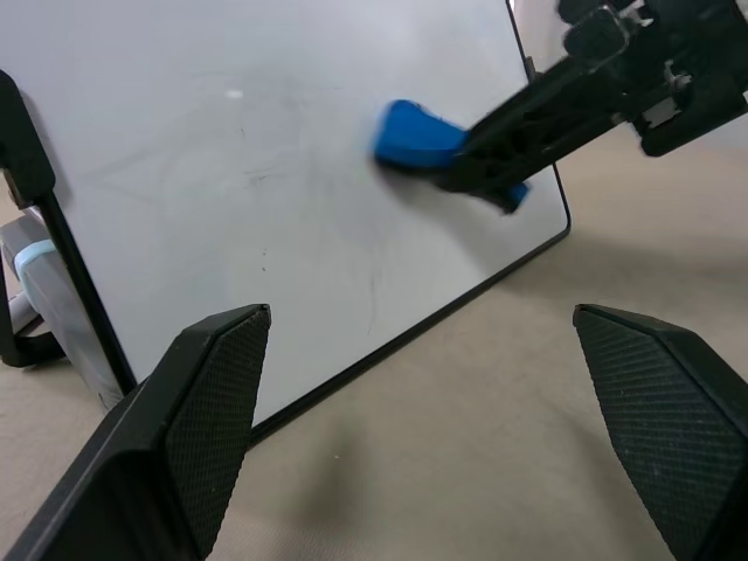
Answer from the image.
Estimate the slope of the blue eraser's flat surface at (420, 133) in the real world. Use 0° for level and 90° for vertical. 38°.
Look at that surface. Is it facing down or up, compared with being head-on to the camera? Up.
